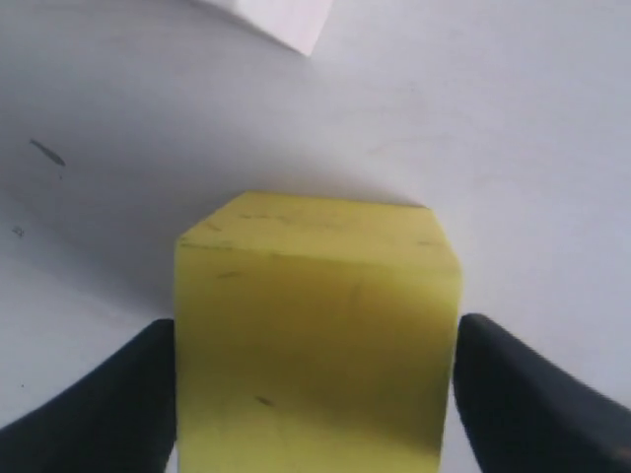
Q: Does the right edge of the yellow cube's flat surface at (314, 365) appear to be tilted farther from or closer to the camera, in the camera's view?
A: Closer to the camera
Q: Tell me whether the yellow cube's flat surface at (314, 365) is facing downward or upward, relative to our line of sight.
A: Downward
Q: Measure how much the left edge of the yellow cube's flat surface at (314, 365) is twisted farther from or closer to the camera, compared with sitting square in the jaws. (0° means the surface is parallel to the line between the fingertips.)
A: Farther from the camera by 9°
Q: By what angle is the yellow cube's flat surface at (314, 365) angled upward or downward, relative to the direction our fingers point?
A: Upward by 8°
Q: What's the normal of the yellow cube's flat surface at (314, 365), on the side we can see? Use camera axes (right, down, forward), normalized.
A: x=-0.14, y=0.25, z=-0.96
